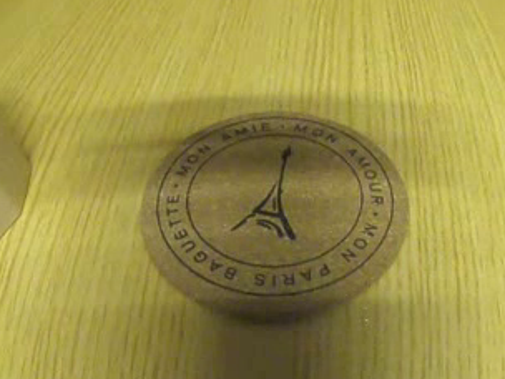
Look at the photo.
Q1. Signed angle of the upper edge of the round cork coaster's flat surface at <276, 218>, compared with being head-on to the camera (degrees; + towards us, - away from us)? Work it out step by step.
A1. Normal (right, down, forward): x=-0.08, y=-0.60, z=-0.80
Result: -33

